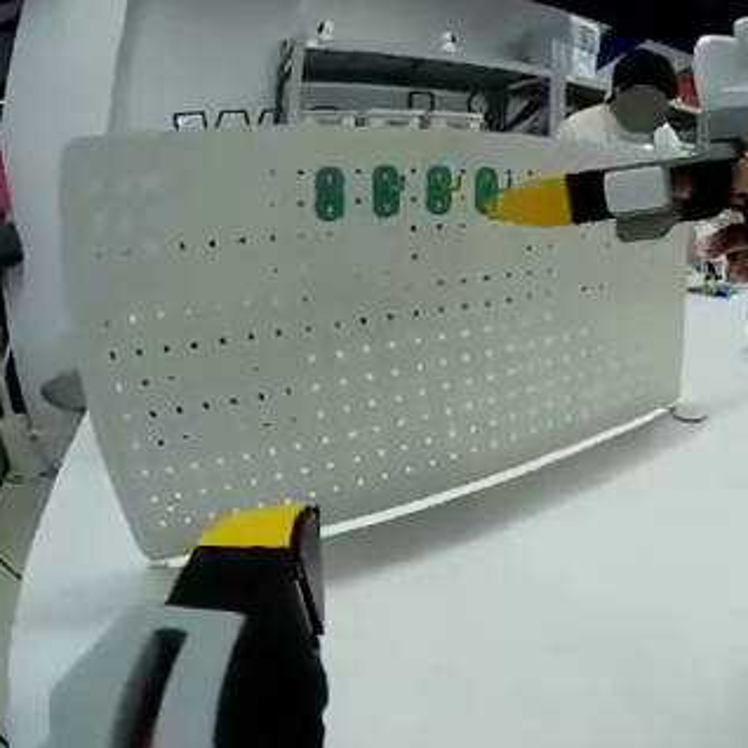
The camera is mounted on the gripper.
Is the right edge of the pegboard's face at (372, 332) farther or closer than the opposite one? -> Farther.
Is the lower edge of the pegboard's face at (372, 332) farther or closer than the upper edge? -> Farther.
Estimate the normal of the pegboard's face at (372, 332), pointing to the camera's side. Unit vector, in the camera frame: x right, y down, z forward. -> (0.31, 0.29, -0.91)
